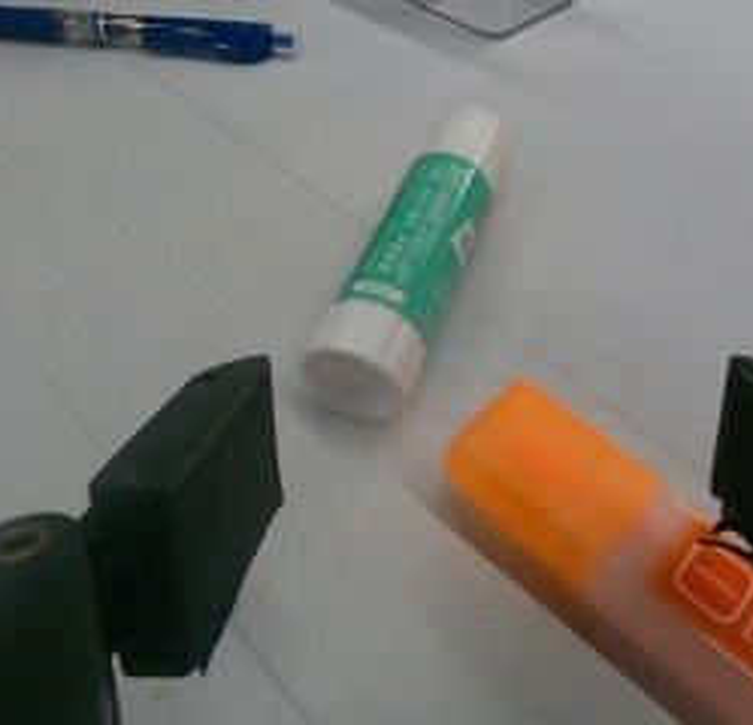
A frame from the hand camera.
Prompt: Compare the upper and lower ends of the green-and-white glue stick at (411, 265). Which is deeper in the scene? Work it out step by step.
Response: Ends: upper (485, 110); lower (340, 412)
Axis, lower to upper (right, down, forward): [0.36, -0.77, 0.53]
Result: Upper

